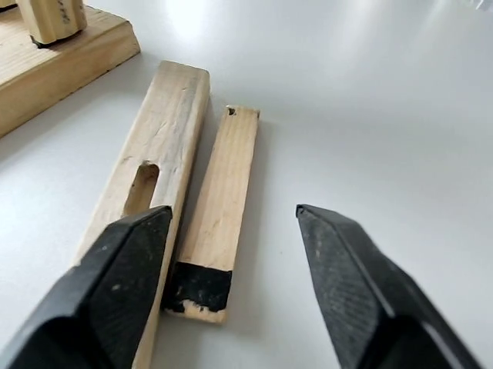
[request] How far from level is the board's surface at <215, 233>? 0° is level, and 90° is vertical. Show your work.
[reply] Normal (right, down, forward): x=0.08, y=-0.57, z=-0.82
Up: x=0.08, y=-0.59, z=-0.80
Result: 2°
